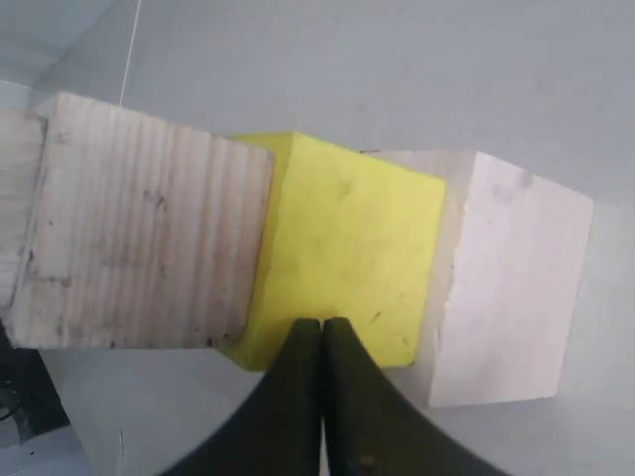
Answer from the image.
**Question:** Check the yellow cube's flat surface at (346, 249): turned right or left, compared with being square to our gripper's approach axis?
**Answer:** Right.

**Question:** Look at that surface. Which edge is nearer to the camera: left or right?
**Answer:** Left.

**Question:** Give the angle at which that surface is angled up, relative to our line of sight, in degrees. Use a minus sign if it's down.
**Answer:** -12

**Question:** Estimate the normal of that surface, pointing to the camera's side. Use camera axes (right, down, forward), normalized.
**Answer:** [0.56, 0.15, -0.81]

